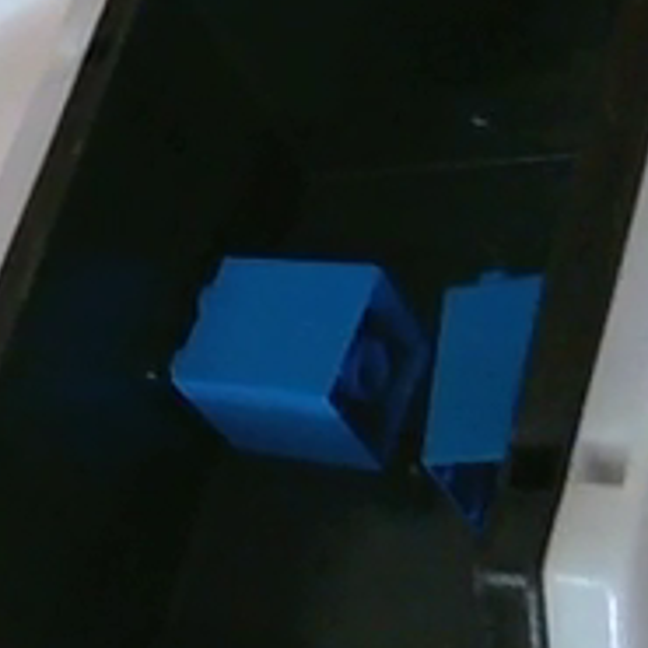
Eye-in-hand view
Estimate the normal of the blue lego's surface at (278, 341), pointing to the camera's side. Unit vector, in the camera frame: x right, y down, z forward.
[-0.39, -0.53, -0.75]
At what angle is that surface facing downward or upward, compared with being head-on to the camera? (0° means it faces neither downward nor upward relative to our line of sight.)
35 deg up
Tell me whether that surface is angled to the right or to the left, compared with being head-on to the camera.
left
